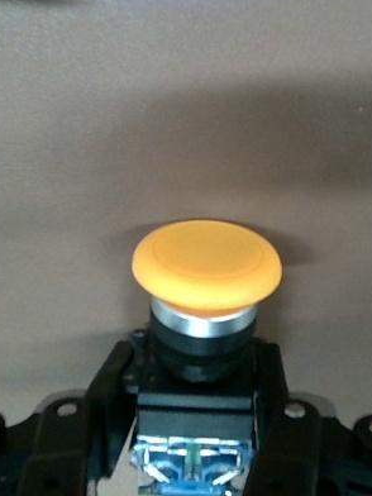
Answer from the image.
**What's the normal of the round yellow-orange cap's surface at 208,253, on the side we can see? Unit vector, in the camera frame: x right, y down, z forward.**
(0.00, -0.81, -0.59)

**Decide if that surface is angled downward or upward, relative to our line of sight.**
up

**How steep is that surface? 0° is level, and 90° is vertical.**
79°

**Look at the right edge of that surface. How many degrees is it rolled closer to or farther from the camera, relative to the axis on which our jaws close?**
3° farther

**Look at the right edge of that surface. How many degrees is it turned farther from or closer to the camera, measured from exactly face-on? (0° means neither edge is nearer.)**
2° farther

